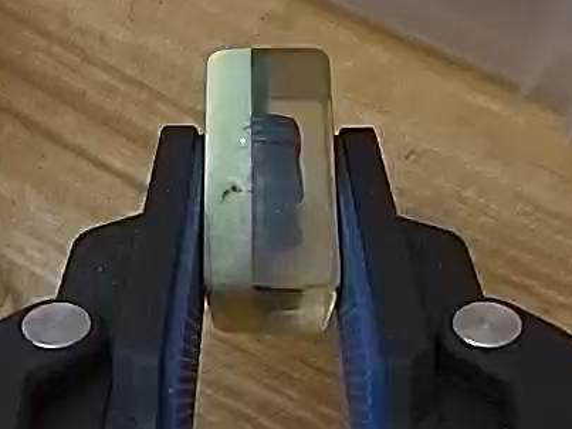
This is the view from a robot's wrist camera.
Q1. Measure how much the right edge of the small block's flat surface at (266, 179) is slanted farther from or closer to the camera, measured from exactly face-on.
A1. 3 degrees farther

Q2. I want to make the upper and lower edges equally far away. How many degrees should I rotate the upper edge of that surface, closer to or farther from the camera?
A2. turn it 25 degrees closer to the camera

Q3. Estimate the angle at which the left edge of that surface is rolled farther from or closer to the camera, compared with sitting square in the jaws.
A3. 2 degrees closer

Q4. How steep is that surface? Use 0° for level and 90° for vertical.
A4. 2 degrees

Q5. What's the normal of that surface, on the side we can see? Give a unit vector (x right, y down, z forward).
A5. [0.06, -0.39, -0.92]

